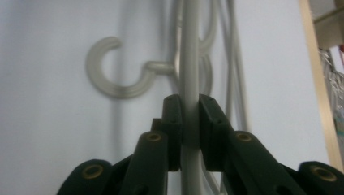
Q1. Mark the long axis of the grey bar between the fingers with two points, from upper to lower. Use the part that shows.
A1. x=187, y=0 and x=191, y=194

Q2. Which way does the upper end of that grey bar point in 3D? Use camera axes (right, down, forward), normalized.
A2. [-0.01, -0.99, 0.14]

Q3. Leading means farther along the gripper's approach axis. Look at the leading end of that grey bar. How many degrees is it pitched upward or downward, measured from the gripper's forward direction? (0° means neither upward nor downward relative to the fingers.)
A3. upward by 64 deg

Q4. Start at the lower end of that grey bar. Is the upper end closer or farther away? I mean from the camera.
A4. farther away

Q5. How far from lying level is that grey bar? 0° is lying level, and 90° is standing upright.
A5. 4 deg

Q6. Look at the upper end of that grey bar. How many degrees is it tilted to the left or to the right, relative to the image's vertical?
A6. to the left by 1 deg

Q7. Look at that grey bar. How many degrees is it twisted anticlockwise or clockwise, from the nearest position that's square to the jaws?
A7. anticlockwise by 1 deg

